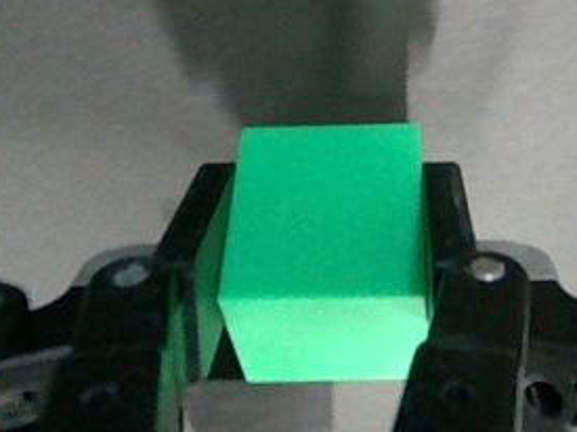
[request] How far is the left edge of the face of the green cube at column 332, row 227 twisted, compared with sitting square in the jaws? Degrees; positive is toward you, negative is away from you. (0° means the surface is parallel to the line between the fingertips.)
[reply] 0
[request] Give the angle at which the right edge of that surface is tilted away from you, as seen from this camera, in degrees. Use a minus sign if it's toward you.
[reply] -4
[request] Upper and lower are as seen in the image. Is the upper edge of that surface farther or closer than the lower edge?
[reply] farther
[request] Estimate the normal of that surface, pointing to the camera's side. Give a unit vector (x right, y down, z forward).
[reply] x=-0.10, y=-0.49, z=-0.87
